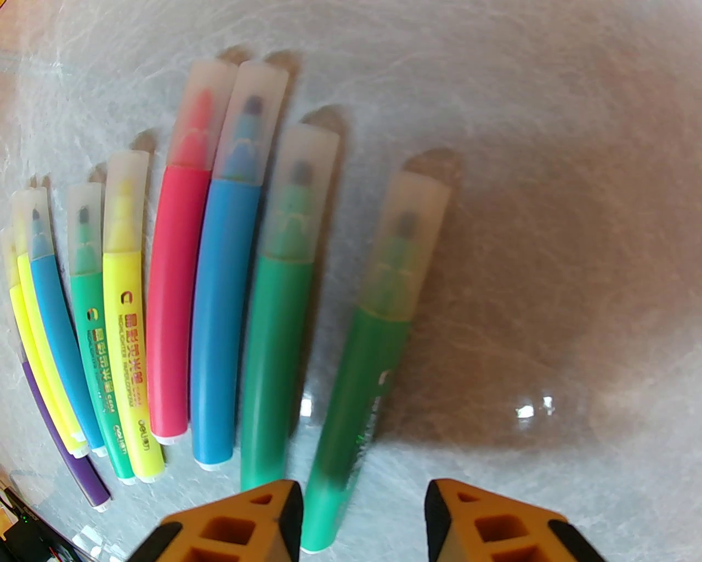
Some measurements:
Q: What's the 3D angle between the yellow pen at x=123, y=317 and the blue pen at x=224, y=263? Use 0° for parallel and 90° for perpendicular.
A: 7 deg
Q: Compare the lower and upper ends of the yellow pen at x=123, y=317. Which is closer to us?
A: Upper
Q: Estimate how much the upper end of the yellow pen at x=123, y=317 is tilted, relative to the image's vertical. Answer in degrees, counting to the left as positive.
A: 3
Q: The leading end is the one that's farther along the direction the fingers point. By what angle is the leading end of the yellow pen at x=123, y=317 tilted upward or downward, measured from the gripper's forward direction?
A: Up by 71 deg
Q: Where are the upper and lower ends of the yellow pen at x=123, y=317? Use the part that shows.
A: x=131, y=151 and x=149, y=482
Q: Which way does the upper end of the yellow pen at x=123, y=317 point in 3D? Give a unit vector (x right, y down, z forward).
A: [0.06, -0.99, -0.09]
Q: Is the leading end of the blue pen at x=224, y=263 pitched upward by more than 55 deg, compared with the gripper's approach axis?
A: Yes
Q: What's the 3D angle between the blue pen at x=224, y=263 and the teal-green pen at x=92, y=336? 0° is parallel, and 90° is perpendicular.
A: 10 deg
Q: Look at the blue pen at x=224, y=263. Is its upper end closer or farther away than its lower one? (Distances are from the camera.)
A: Closer
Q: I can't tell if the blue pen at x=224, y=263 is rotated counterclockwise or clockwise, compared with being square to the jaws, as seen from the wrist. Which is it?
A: CW
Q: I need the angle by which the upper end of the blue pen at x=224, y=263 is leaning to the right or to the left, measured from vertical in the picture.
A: Right by 7 deg
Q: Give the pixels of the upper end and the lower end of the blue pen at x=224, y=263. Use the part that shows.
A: x=265, y=63 and x=215, y=470
